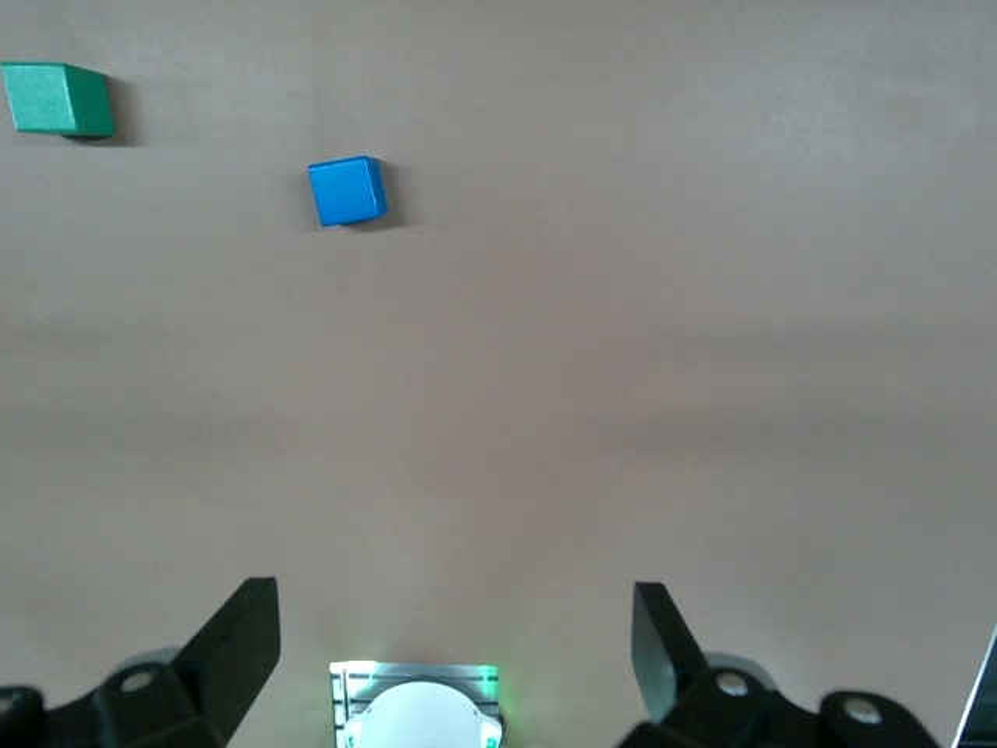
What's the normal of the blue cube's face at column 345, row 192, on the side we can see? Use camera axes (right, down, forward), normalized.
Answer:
x=-0.01, y=0.26, z=-0.96
